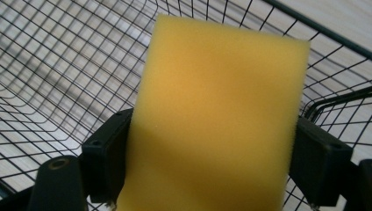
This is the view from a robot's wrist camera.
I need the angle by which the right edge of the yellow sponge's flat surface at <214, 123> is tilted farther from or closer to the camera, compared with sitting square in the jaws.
4 deg closer to the camera
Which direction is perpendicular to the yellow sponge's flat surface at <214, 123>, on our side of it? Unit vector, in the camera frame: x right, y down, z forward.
x=-0.06, y=-0.02, z=-1.00
